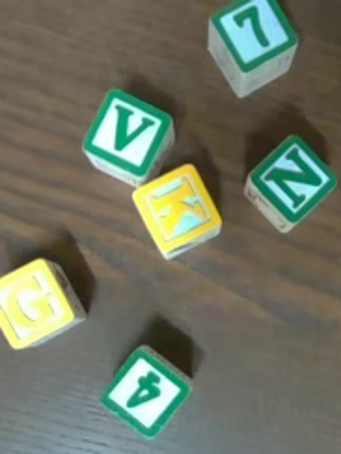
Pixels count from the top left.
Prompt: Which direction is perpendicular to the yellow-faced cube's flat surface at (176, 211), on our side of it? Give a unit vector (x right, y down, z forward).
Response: [-0.05, -0.12, -0.99]

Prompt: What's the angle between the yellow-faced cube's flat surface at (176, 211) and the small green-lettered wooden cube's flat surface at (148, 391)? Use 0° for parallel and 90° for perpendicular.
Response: 2°.

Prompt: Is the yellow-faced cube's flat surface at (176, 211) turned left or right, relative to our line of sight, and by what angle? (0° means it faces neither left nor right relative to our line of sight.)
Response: 2° left.

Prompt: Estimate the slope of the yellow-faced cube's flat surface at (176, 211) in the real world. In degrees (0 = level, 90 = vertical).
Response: 2°.

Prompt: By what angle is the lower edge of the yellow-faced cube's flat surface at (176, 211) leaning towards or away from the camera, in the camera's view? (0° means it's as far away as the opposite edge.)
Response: 8° towards.

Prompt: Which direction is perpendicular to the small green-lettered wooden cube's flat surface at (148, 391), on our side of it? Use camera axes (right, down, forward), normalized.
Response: [-0.06, -0.14, -0.99]

